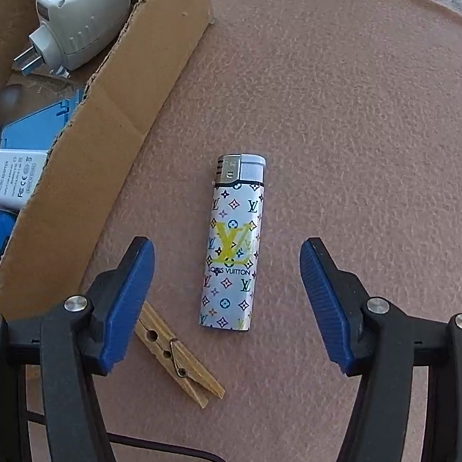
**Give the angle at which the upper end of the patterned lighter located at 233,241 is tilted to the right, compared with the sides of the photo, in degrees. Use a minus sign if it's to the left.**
5

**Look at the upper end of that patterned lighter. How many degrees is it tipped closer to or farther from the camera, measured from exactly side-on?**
5° farther

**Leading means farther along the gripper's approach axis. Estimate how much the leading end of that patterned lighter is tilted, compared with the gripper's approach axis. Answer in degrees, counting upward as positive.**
56

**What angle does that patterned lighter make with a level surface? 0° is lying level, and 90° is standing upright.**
1°

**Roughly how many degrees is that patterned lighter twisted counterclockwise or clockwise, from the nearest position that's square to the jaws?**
6° CW

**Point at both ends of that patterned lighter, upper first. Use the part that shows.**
241,153 and 225,329

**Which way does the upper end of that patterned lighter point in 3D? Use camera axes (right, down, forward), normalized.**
[0.09, -0.99, 0.12]

